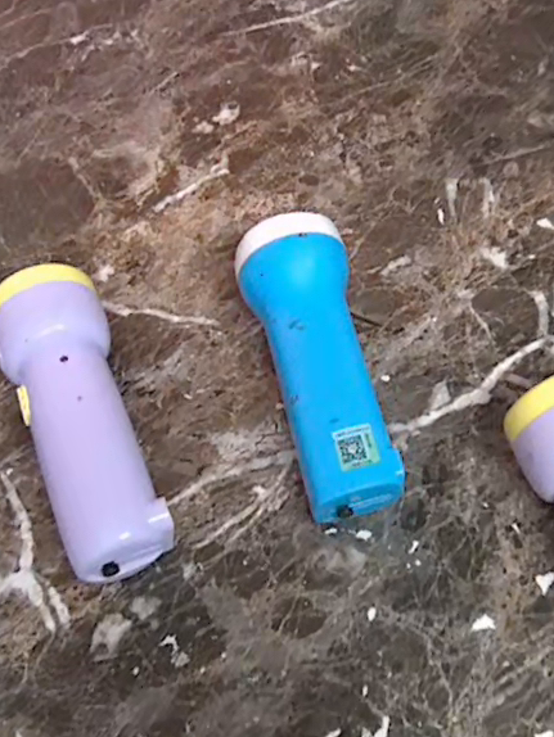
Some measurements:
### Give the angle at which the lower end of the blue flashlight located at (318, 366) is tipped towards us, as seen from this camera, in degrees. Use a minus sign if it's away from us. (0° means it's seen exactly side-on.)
26

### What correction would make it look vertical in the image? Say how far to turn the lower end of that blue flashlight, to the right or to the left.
Turn it left by 17°.

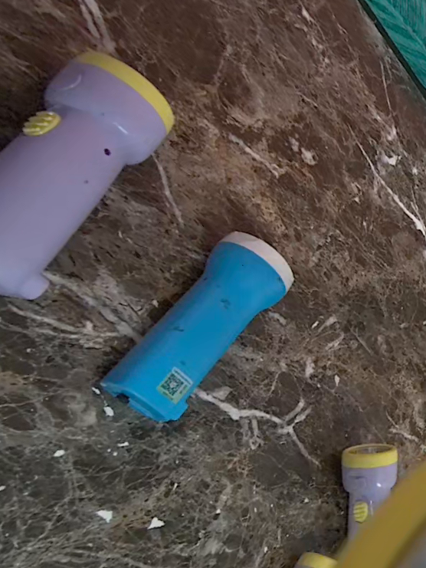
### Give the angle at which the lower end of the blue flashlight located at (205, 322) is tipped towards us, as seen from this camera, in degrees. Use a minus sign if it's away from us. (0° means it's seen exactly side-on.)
17

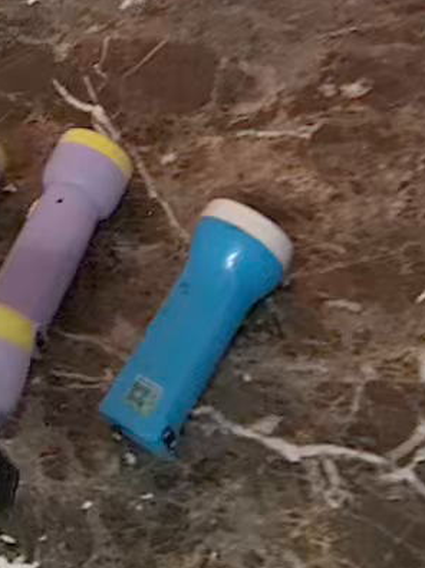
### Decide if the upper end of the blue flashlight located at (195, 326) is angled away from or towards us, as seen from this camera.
Away.

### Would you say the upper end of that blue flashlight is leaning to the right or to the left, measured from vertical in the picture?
Right.

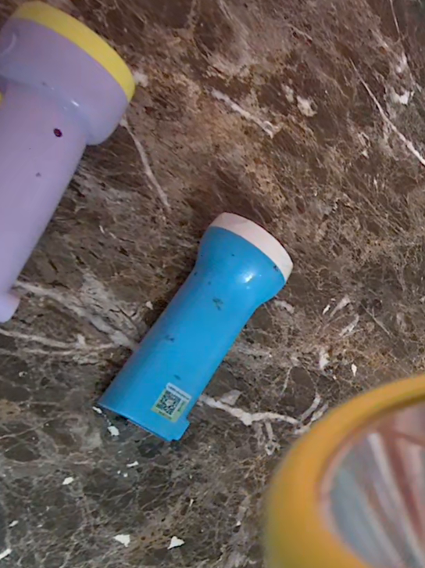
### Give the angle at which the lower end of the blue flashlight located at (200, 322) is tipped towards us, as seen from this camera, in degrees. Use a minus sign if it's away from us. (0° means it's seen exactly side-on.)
10

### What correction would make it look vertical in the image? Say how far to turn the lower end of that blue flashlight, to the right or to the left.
Turn it right by 34°.

